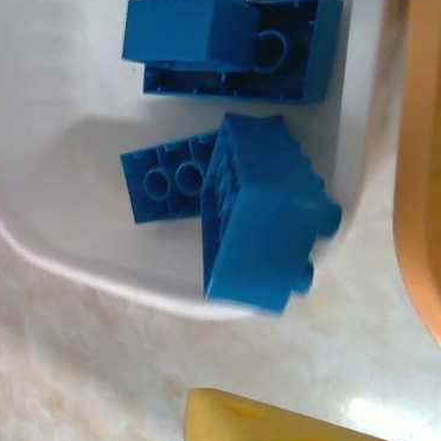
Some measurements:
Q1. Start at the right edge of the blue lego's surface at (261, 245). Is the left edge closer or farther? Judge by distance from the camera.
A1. Closer.

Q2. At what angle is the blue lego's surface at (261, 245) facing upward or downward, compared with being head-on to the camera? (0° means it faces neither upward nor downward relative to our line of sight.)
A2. Down by 30°.

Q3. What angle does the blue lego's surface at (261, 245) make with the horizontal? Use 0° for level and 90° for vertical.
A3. 39°.

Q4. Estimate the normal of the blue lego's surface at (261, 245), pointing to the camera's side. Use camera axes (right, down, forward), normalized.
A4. (0.15, 0.45, -0.88)

